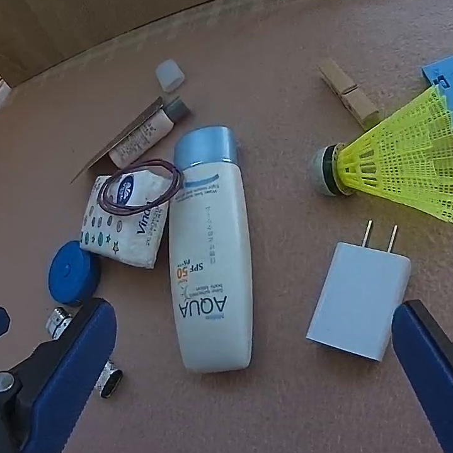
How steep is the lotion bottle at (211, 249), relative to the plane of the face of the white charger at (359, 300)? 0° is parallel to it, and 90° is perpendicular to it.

1°

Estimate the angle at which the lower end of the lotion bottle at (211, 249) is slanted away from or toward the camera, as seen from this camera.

toward by 23°

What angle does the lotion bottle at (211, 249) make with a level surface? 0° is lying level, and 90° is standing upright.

2°

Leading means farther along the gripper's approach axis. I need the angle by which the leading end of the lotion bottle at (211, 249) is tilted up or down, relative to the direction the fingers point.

up by 47°

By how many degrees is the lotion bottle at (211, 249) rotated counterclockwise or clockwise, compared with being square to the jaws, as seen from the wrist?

counterclockwise by 6°

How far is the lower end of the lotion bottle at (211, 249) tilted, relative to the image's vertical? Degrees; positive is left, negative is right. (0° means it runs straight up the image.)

-2

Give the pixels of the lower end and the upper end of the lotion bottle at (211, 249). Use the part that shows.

(216, 372) and (208, 126)

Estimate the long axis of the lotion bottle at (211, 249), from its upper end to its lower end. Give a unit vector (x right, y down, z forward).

[0.04, 0.91, -0.41]

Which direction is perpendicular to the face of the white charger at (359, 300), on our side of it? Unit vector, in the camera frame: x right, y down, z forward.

[-0.48, -0.36, -0.80]

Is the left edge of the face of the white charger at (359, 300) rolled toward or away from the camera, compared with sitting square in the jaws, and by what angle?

away by 26°

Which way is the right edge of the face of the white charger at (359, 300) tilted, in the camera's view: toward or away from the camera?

toward

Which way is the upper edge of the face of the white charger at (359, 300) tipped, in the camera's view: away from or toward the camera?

away

